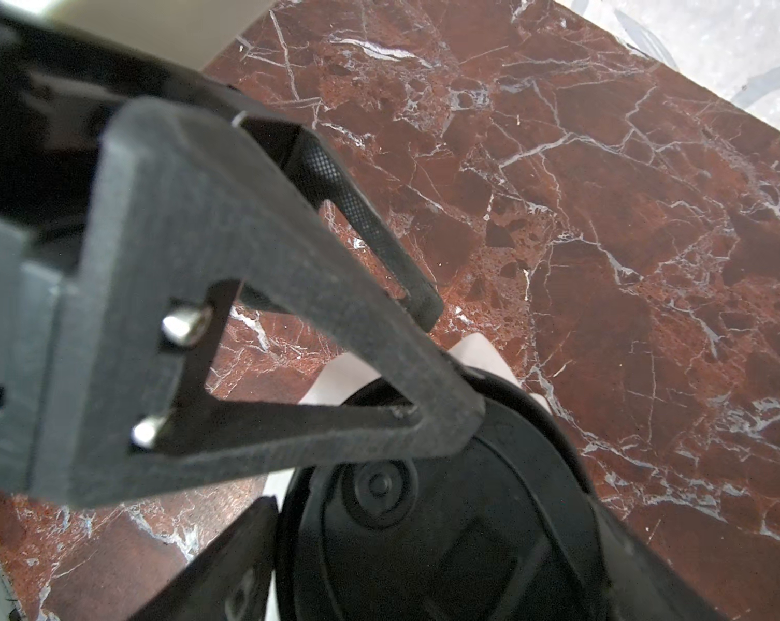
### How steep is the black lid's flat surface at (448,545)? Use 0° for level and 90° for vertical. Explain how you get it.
Normal (right, down, forward): [-0.17, -0.27, -0.95]
Up: [-0.13, -0.32, -0.94]
Result: 4°.

